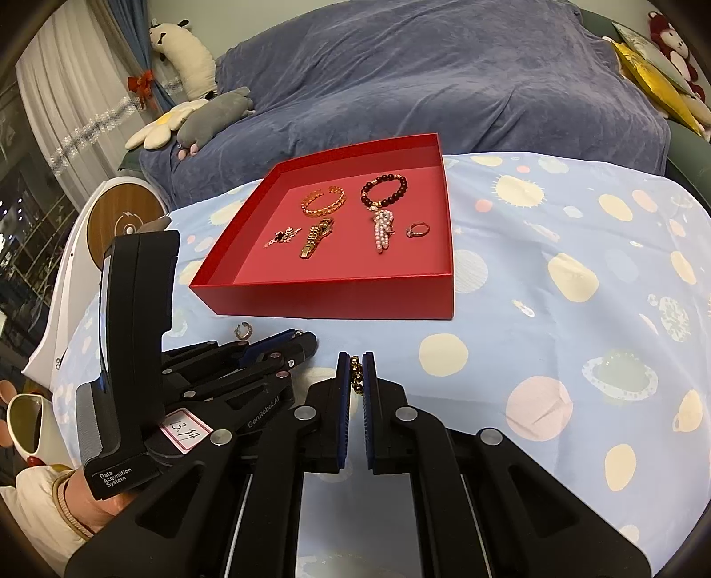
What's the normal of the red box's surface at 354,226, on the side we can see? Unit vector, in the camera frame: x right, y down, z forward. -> (-0.28, -0.60, -0.75)
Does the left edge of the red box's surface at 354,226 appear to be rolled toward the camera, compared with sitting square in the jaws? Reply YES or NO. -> NO
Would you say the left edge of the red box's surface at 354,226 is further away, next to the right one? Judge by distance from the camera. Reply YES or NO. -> YES
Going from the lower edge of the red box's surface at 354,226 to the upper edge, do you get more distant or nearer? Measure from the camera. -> More distant.
